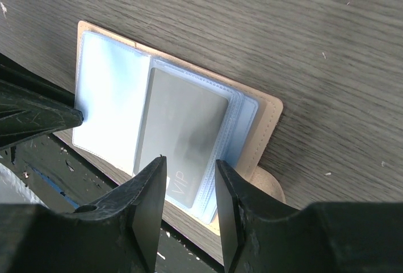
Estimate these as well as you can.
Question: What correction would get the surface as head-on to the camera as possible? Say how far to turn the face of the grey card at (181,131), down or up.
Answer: Turn it up by 19 degrees

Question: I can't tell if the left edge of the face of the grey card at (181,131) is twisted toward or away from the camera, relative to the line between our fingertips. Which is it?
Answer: Away from the camera

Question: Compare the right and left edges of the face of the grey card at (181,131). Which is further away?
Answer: The left edge

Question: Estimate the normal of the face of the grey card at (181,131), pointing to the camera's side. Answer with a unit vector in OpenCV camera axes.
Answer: x=-0.48, y=0.28, z=-0.83

